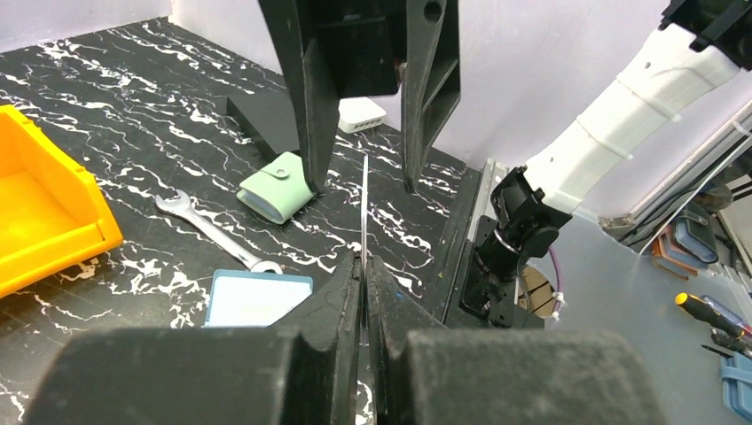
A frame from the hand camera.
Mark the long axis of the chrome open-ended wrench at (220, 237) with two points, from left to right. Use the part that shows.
(160, 191) and (276, 280)
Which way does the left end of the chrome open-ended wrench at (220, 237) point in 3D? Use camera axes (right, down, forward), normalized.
x=-0.82, y=-0.55, z=0.19
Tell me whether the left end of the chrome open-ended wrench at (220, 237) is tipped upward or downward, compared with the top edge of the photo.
Up.
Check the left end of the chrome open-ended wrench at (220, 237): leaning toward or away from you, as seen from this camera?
Away.
